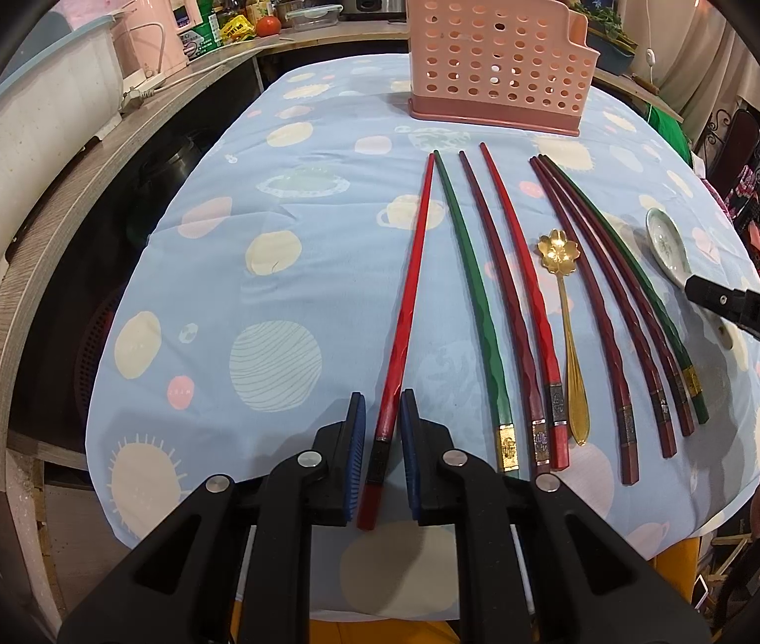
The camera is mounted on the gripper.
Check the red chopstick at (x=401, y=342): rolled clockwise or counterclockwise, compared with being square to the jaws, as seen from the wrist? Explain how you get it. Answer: Ends: upper (x=431, y=153); lower (x=364, y=530)
Axis, lower to upper (right, down, forward): (0.19, -0.88, 0.43)
Fingers: (0.00, -0.27, 0.96)
Result: clockwise
